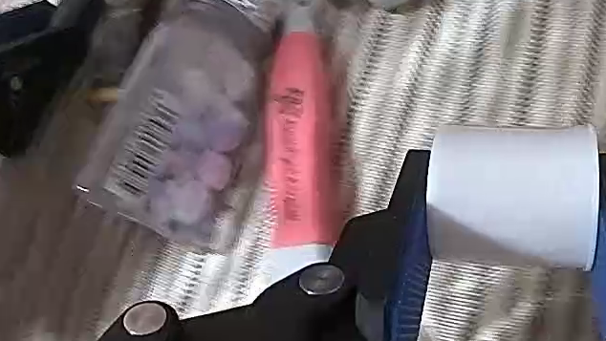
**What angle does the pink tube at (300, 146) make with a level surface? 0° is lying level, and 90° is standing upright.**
2°.

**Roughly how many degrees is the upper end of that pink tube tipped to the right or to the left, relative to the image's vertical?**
2° to the left.

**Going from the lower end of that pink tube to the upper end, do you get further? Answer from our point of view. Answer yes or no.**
Yes.

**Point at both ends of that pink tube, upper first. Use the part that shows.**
(298, 6) and (309, 285)

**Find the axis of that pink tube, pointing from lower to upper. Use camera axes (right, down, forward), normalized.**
(-0.03, -0.93, 0.36)

